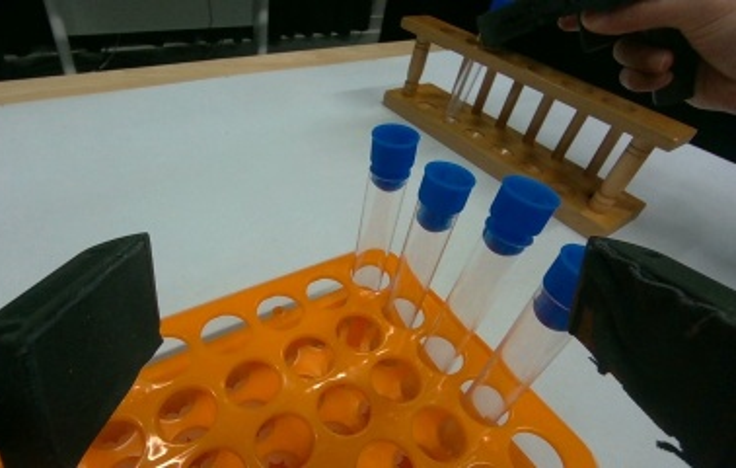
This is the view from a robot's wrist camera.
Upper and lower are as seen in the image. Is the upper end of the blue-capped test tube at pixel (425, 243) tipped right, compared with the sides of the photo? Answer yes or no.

yes

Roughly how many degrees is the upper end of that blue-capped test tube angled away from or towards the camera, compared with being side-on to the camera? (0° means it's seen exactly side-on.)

41° towards

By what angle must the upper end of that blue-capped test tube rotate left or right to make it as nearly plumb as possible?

turn it 1° right

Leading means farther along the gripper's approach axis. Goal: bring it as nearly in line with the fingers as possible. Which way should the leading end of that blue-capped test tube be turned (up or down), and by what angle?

turn it 66° up

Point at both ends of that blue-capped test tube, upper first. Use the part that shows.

(454, 163) and (396, 322)

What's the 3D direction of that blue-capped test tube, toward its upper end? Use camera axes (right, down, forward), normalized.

(0.18, -0.74, -0.65)

